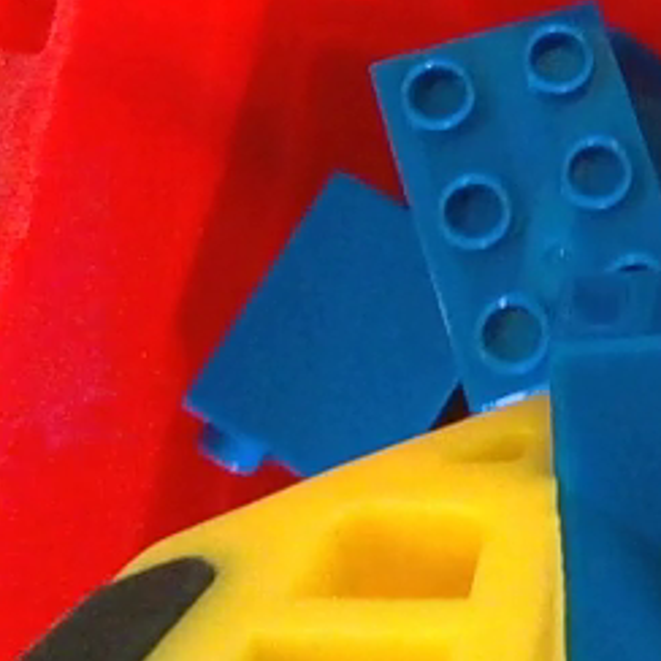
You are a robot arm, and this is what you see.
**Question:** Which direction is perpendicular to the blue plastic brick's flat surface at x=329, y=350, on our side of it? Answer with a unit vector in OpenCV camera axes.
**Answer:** (-0.24, -0.03, -0.97)

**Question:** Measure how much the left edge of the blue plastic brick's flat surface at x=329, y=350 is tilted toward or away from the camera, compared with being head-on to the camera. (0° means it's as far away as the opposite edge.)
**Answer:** 14 degrees away from the camera

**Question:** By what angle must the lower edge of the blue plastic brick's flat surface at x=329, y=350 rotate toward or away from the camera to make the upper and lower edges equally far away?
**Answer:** Turn it 1 degree away from the camera

